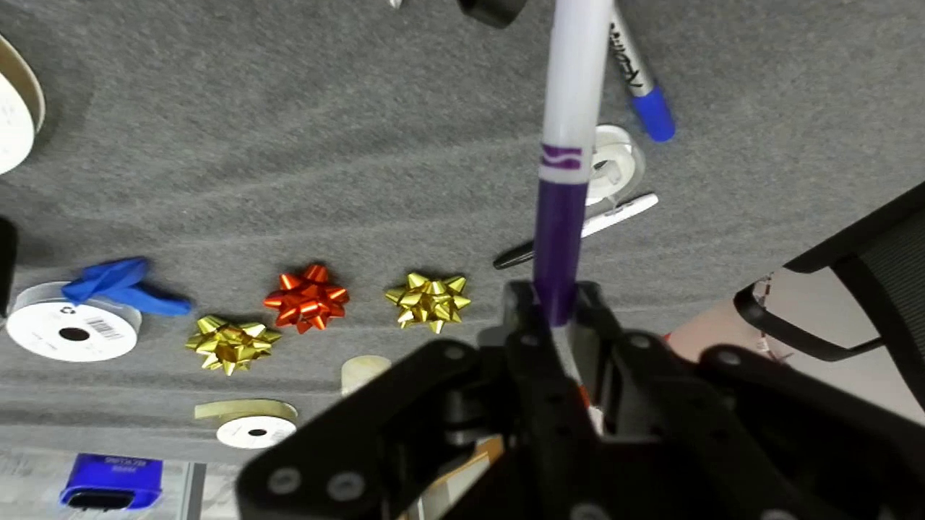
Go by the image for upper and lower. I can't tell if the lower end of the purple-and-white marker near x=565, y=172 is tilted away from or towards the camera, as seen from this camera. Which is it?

away from the camera

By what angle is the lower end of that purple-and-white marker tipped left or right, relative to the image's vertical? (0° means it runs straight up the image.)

5 degrees left

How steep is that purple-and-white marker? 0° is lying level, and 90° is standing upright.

26 degrees

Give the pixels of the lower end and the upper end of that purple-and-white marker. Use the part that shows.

x=551, y=325 and x=581, y=0

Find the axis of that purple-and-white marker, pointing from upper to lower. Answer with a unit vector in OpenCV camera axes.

[-0.01, 0.91, 0.41]

